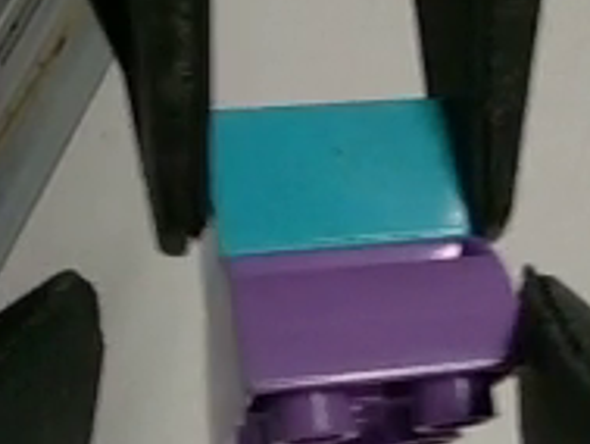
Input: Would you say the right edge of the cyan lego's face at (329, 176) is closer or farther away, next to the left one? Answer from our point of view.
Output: farther away
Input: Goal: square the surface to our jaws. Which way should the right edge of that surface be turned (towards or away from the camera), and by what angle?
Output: turn it 9 deg towards the camera
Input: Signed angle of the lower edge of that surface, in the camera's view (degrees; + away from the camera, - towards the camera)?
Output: -30
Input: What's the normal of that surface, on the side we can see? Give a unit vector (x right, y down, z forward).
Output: [0.11, -0.46, -0.88]
